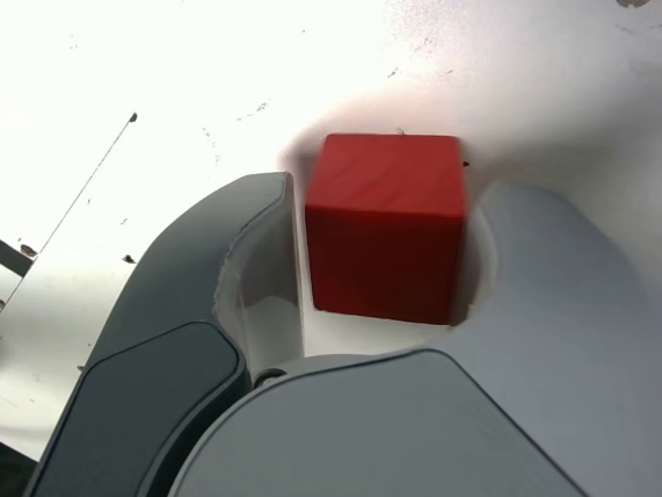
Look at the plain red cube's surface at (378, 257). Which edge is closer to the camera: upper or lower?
the upper edge
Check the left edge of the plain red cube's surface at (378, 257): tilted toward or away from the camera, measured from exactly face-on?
away from the camera
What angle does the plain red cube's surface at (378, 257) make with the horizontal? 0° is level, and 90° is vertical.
9°
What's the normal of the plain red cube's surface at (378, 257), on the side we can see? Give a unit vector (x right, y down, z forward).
[-0.21, 0.52, -0.83]
